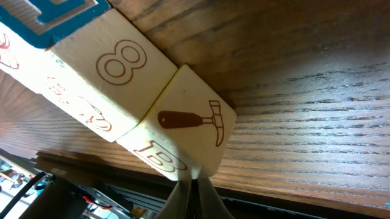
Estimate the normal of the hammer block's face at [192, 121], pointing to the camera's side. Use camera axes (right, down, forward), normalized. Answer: x=0.49, y=-0.16, z=-0.85
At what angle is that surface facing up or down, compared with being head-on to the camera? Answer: 7 deg up
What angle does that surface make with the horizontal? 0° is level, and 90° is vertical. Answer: 77 deg
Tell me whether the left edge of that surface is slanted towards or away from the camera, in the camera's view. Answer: towards the camera
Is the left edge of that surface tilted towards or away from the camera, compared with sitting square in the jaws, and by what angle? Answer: 29 deg towards the camera
